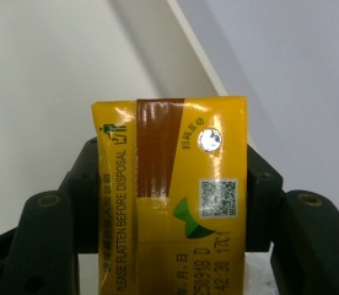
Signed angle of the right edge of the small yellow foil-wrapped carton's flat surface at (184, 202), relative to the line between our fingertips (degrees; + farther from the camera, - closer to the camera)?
0
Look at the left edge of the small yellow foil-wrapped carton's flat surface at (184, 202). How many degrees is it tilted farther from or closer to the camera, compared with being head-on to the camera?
closer to the camera by 8 degrees
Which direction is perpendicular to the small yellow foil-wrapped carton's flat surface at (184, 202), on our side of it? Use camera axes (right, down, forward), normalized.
[0.09, 0.03, -1.00]
